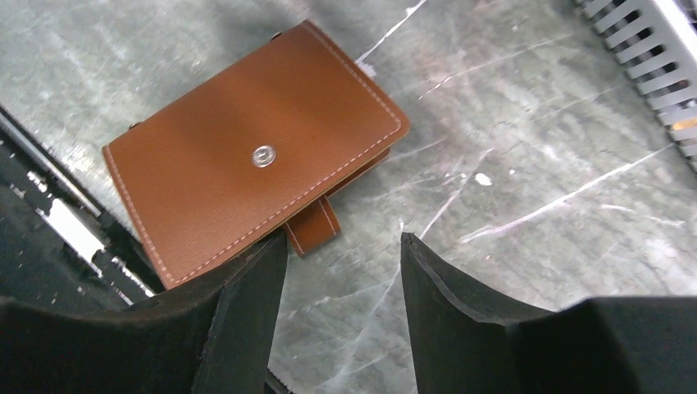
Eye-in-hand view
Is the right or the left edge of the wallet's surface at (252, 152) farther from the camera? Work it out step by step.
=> Normal (right, down, forward): (-0.10, -0.30, -0.95)
Result: left
